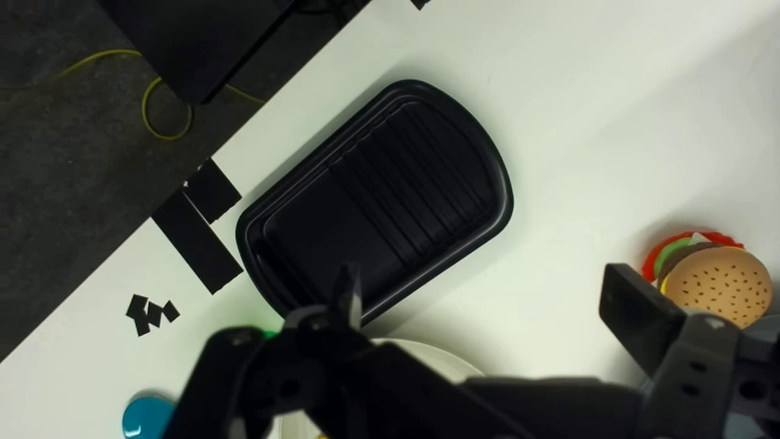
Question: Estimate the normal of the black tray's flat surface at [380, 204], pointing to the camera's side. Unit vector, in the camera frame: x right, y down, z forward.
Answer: [-0.22, 0.22, -0.95]

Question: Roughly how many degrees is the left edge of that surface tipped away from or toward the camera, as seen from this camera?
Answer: 14 degrees away.

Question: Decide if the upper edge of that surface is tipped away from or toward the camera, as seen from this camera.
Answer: Toward.

